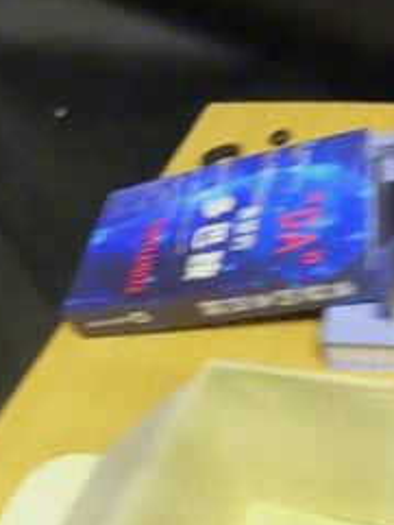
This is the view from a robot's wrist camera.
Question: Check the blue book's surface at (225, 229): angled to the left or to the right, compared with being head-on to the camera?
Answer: Left

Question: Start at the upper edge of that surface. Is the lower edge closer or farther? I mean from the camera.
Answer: Closer

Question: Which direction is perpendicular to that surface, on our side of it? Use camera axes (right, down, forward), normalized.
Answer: x=-0.48, y=-0.65, z=-0.59

